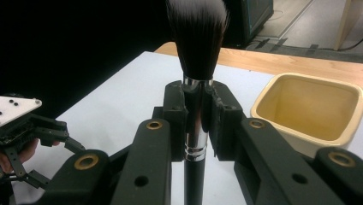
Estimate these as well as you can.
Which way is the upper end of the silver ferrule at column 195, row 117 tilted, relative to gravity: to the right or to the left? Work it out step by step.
Ends: upper column 194, row 75; lower column 197, row 161
Axis, lower to upper (right, down, forward): (-0.06, -0.95, -0.31)
Up: (-0.31, -0.69, -0.66)
Result: right

